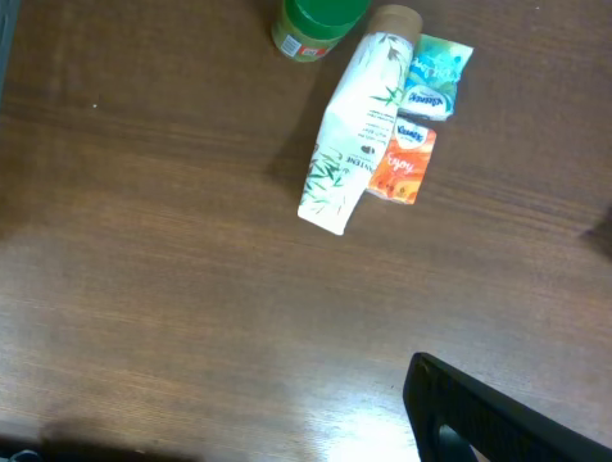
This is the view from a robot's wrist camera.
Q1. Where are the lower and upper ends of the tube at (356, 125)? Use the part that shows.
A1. (315, 226) and (404, 7)

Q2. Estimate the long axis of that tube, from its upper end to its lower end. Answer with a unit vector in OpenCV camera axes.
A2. (-0.37, 0.93, 0.02)

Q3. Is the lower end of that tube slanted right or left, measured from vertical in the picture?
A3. left

